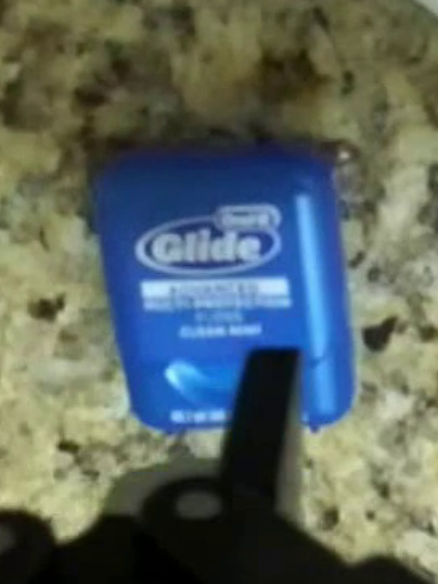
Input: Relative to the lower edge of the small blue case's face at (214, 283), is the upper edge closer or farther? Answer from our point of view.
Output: Closer
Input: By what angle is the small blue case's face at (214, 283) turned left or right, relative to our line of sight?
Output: 13 degrees left
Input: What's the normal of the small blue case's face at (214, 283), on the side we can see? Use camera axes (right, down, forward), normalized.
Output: [-0.20, 0.44, -0.87]
